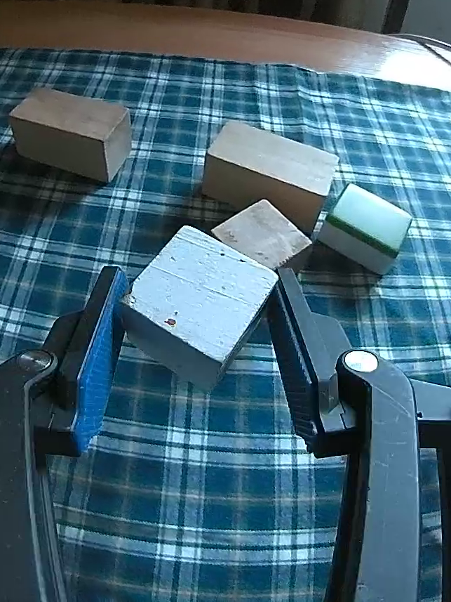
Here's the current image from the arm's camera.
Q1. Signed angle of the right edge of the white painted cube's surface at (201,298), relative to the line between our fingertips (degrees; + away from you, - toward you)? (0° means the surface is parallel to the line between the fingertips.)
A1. 2

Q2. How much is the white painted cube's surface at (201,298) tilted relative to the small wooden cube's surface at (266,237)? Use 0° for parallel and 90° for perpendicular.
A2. 4°

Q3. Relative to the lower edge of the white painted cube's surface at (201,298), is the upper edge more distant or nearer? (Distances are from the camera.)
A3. More distant

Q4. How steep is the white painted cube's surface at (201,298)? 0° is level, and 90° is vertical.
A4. 4°

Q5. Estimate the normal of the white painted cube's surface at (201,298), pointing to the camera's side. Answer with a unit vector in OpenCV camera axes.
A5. (0.11, -0.42, -0.90)

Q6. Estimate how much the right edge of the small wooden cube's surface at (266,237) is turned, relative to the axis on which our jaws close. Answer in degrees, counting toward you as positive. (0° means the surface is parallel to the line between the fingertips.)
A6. 0

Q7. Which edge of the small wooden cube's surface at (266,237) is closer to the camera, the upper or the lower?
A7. Lower

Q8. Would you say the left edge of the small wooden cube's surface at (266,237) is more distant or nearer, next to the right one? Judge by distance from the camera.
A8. Nearer

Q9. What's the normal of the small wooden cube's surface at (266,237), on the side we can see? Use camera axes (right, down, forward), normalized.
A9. (0.08, -0.48, -0.88)

